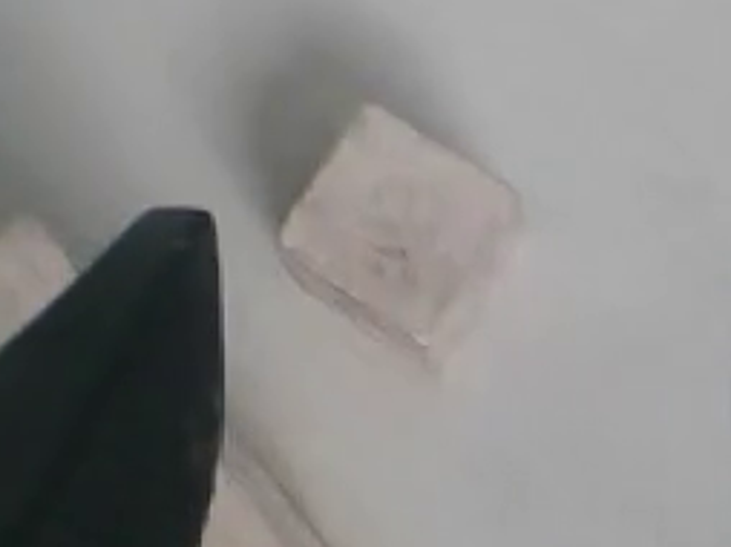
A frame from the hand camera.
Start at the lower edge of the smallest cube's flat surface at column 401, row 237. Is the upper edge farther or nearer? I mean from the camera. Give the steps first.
Normal (right, down, forward): [-0.14, -0.18, -0.97]
Result: Farther.
